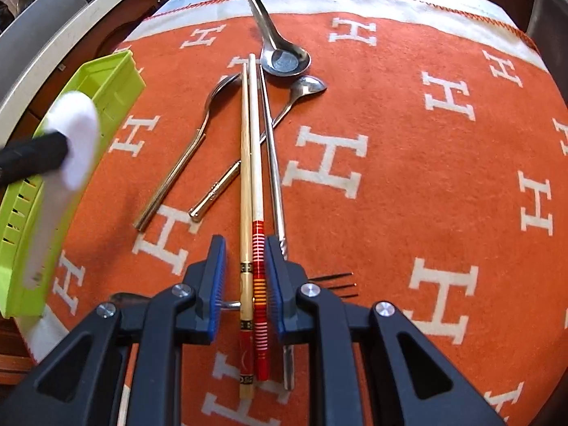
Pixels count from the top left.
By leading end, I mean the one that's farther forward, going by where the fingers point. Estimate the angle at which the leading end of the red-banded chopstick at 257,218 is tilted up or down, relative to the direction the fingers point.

47° up

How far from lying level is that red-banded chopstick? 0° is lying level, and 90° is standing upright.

0°

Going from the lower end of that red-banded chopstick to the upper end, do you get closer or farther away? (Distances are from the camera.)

Farther away

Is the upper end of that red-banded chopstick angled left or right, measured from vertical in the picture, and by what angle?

2° left

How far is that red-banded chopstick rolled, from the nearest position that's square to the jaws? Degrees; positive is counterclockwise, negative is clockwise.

0

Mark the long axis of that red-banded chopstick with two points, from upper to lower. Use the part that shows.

251,54 and 260,381

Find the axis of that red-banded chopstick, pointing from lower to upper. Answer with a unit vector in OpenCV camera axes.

x=-0.07, y=-0.94, z=0.33

